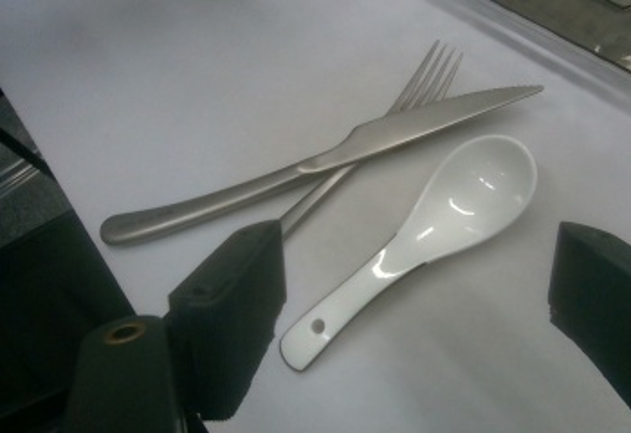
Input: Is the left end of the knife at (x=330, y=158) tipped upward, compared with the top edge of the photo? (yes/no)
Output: No
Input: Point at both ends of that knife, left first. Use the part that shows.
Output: (x=107, y=248) and (x=538, y=76)
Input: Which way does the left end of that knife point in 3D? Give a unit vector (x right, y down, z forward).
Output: (-0.92, 0.37, 0.13)
